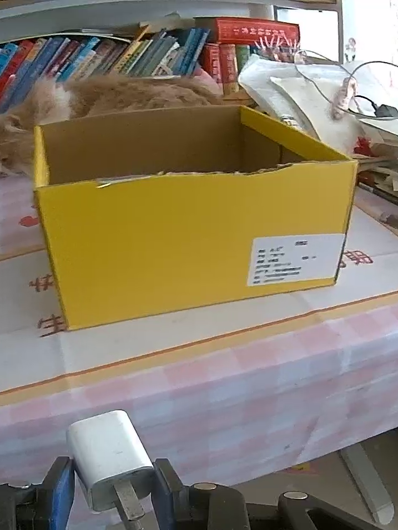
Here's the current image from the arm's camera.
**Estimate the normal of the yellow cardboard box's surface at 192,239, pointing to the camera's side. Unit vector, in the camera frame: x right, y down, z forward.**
x=0.32, y=0.52, z=-0.79

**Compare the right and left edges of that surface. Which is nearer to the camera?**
left

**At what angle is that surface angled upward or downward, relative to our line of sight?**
30 degrees down

